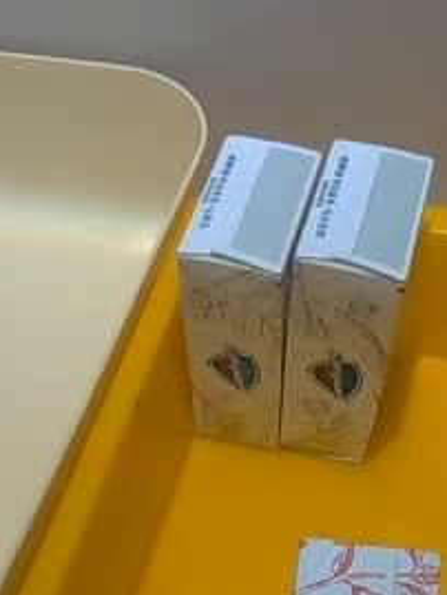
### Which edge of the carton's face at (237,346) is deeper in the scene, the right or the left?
Left.

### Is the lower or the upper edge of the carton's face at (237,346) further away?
Lower.

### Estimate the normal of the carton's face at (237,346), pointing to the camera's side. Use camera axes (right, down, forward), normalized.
x=-0.27, y=0.69, z=-0.67

